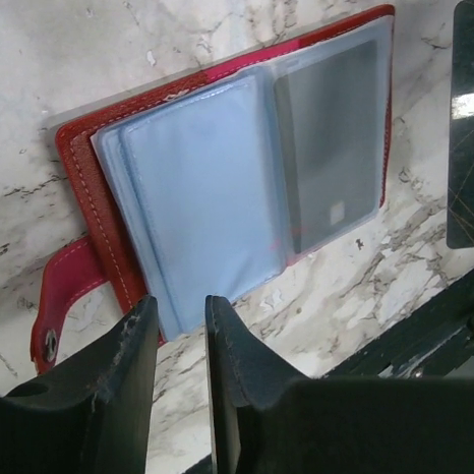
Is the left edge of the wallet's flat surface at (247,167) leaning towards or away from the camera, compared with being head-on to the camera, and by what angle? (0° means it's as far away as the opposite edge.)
towards the camera by 38°

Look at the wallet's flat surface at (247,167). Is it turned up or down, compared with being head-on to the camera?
down

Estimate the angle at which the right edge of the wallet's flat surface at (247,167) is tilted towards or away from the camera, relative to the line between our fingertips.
away from the camera by 31°

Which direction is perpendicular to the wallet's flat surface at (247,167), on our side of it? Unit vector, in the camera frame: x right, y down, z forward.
x=0.58, y=0.38, z=-0.72

